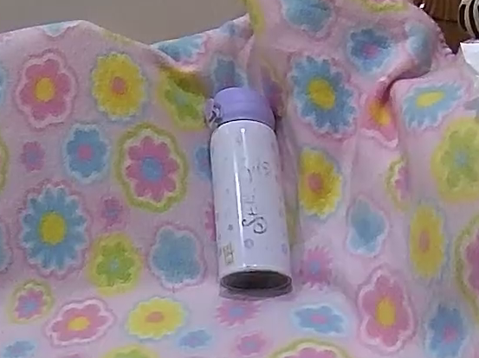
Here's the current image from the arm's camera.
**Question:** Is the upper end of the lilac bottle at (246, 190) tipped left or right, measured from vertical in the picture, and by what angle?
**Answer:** 5° left

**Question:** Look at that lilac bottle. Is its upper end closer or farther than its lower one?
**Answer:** Farther

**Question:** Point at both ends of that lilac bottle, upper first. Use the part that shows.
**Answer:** (236, 87) and (253, 294)

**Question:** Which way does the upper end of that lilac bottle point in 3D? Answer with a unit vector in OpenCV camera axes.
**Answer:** [-0.05, -0.88, 0.48]

